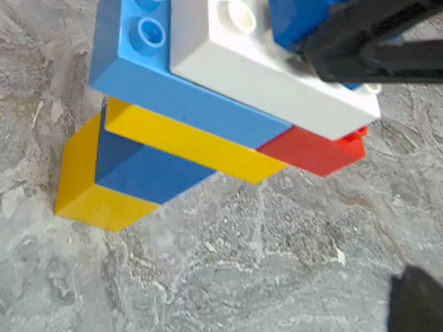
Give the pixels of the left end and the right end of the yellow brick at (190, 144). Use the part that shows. (103, 112) and (282, 177)
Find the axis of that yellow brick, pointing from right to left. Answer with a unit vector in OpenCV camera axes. (-0.92, -0.28, -0.27)
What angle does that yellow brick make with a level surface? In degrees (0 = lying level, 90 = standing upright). 15 deg
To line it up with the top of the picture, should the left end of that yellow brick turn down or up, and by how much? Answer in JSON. {"turn": "down", "degrees": 20}
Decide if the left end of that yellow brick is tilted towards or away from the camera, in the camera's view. Towards
